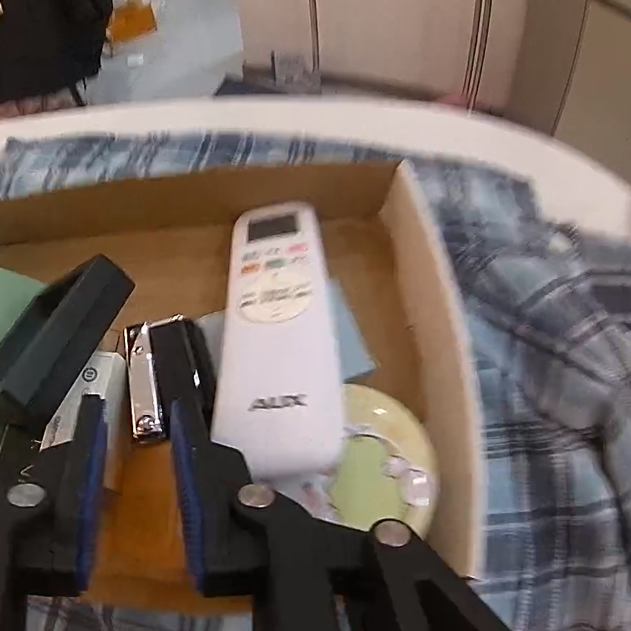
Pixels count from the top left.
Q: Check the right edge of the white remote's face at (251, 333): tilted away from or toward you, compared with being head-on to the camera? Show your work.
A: Normal (right, down, forward): x=-0.11, y=-0.73, z=-0.67
Result: Toward
